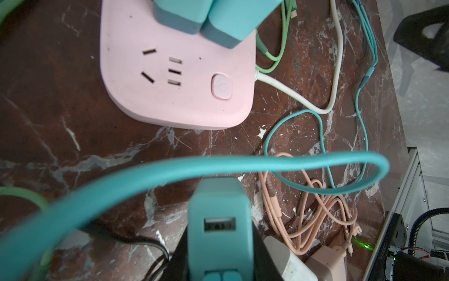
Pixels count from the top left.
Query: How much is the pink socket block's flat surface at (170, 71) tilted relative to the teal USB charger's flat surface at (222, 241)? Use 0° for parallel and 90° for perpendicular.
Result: 26 degrees
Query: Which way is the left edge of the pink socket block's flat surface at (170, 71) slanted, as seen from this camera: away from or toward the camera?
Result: toward
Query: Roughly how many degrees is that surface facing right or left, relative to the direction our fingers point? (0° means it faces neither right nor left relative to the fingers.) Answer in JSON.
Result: {"direction": "right", "degrees": 31}
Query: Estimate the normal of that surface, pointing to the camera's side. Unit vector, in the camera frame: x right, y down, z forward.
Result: (0.48, -0.02, -0.87)
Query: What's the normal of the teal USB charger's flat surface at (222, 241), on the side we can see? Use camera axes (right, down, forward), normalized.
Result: (0.06, -0.07, -1.00)
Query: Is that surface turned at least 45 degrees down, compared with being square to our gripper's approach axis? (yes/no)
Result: no
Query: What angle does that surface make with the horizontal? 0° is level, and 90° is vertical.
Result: 26 degrees
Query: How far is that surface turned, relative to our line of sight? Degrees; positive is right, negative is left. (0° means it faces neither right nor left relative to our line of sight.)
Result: 3
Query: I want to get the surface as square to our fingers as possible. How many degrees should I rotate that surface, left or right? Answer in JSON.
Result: {"turn": "left", "degrees": 2}
